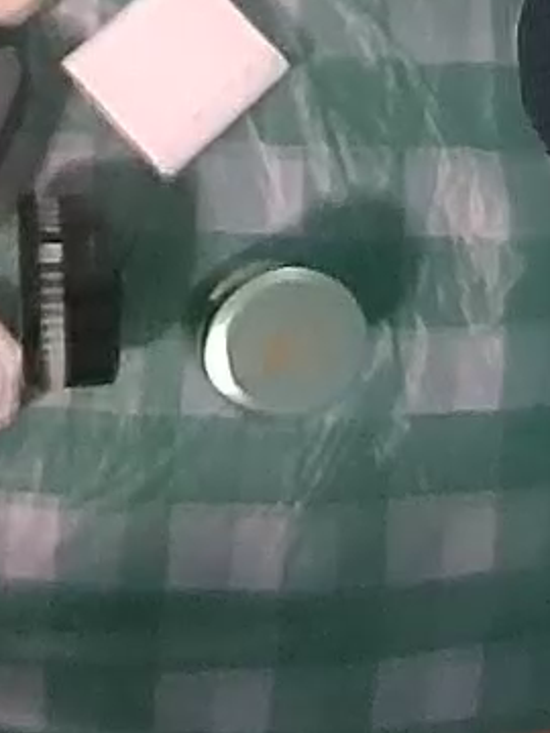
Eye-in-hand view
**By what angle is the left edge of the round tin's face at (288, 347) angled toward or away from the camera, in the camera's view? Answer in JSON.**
{"direction": "toward", "degrees": 12}

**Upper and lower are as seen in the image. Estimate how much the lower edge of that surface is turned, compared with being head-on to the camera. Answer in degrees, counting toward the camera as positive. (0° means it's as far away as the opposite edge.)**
-11

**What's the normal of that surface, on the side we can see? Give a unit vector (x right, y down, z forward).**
(0.19, 0.20, -0.96)

